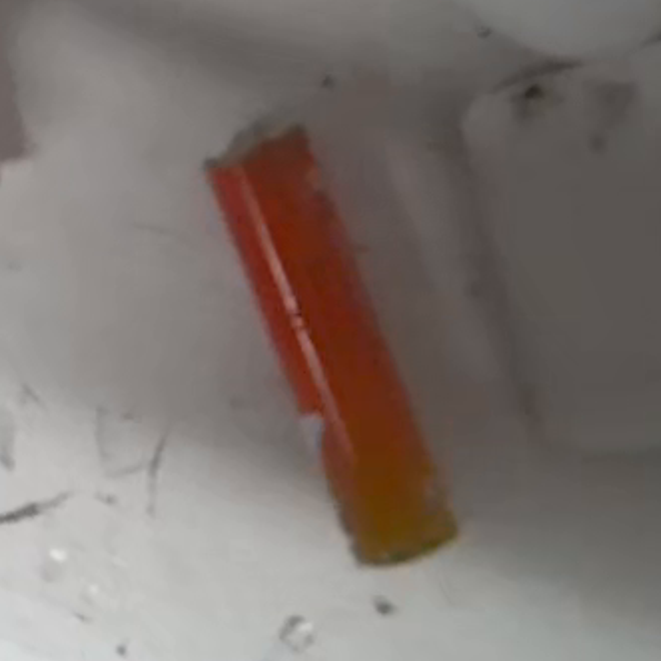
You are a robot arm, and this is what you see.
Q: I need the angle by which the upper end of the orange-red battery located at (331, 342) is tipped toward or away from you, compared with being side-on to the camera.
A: 7° toward me
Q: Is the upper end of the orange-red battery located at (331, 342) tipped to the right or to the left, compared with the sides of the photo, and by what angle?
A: 21° to the left
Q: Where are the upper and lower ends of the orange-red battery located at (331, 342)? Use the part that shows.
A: (252, 136) and (414, 557)
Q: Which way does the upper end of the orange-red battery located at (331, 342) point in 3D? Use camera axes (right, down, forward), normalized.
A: (-0.35, -0.93, -0.12)
